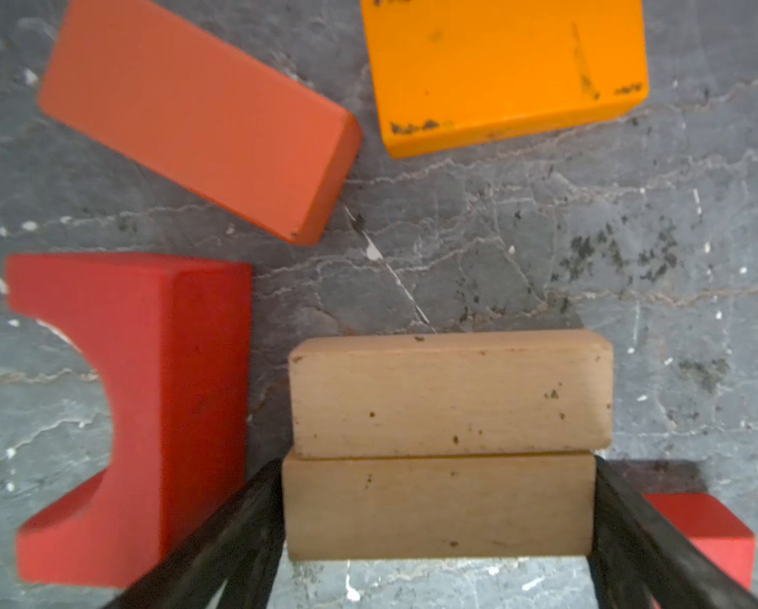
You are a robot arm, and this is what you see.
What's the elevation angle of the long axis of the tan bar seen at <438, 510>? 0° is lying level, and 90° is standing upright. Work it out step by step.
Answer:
Ends: right <604, 508>; left <274, 512>
Axis, left to right (right, down, forward): (0.99, -0.01, -0.16)
Up: (-0.15, 0.16, -0.98)
Result: 0°
